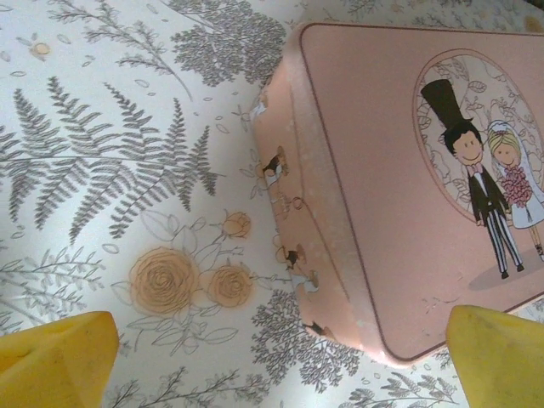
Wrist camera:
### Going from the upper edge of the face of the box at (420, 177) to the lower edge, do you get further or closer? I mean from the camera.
closer

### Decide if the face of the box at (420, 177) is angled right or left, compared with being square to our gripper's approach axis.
right

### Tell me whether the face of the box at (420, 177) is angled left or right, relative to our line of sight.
right

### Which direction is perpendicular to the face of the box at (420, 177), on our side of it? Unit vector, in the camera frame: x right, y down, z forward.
x=0.36, y=-0.20, z=-0.91

